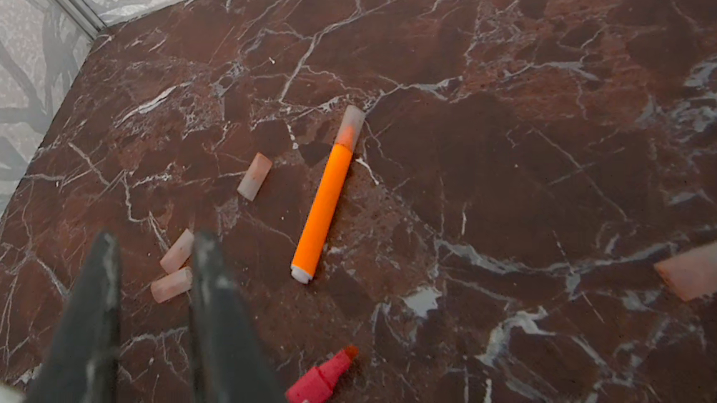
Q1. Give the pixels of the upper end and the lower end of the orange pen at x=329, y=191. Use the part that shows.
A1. x=356, y=107 and x=299, y=282

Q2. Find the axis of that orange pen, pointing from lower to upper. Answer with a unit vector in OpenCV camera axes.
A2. x=0.33, y=-0.88, z=0.34

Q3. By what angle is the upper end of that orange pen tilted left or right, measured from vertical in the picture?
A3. 18° right.

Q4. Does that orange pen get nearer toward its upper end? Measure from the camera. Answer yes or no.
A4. No.

